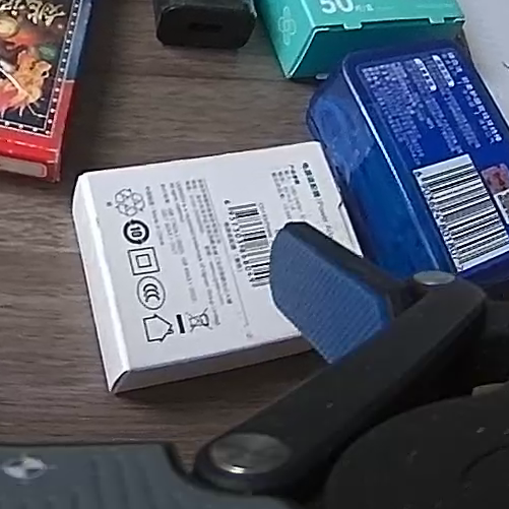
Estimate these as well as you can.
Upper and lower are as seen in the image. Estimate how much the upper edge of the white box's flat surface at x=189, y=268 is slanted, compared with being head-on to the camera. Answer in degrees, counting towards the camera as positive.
-22
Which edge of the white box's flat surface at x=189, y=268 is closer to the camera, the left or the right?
the left edge
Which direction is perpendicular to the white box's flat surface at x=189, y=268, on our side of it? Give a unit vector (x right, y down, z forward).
x=0.31, y=-0.39, z=-0.87
